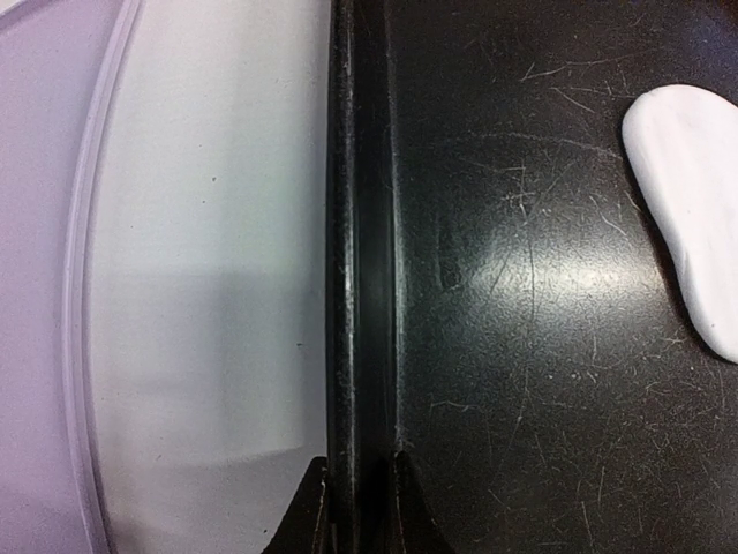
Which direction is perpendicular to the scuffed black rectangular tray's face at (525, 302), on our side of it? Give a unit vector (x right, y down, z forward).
[-0.08, -0.09, -0.99]
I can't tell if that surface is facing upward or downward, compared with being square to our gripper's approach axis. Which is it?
upward
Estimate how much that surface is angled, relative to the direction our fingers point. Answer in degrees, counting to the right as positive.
-7
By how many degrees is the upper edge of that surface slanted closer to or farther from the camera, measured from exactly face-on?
farther from the camera by 2°
